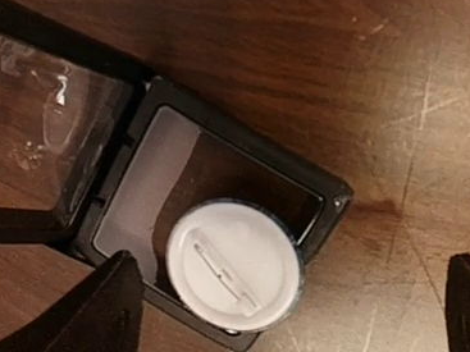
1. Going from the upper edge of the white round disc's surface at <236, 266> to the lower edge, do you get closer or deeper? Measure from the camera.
Deeper
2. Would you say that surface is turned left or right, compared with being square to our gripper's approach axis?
Left
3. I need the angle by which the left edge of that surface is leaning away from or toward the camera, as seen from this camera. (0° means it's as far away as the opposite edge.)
19 deg away
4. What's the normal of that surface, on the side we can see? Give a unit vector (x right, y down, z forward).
[-0.30, 0.12, -0.94]
